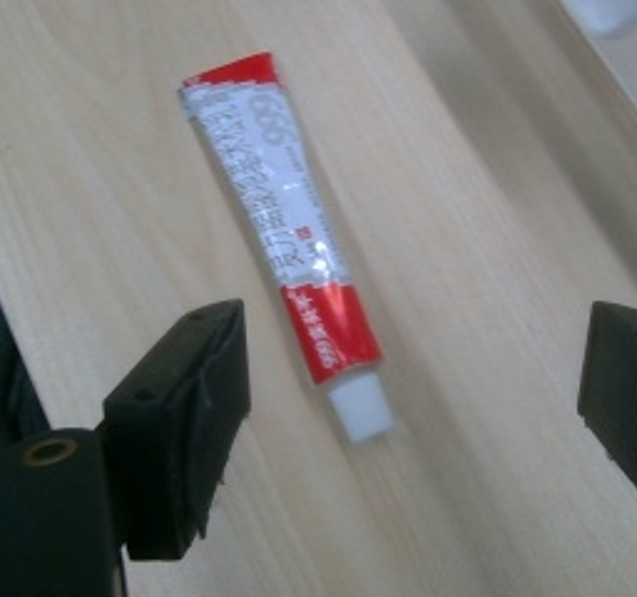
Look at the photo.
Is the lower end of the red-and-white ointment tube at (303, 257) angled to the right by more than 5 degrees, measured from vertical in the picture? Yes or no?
Yes
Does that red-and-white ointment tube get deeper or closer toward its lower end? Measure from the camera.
Closer
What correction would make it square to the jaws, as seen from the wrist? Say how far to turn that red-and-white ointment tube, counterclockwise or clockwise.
Turn it 26 degrees CW
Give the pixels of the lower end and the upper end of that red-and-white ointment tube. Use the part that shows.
(375, 435) and (225, 65)
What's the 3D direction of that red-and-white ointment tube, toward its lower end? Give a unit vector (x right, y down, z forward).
x=0.37, y=0.90, z=-0.23
